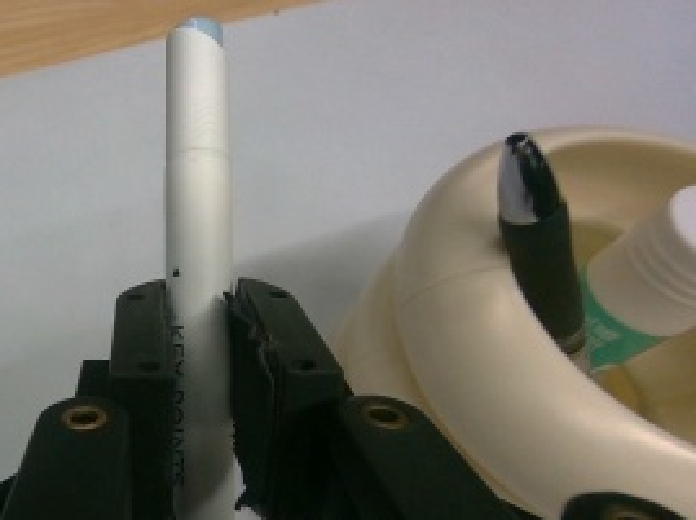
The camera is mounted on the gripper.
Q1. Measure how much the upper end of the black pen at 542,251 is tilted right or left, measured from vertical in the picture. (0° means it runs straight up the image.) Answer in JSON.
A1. {"direction": "left", "degrees": 15}

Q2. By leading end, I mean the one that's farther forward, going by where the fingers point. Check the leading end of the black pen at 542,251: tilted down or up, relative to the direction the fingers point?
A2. Down.

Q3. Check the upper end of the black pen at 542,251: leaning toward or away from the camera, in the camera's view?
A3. Toward.

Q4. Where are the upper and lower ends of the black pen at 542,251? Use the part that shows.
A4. 511,135 and 574,370

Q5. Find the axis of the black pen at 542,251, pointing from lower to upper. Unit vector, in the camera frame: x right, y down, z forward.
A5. (-0.36, -0.68, -0.63)

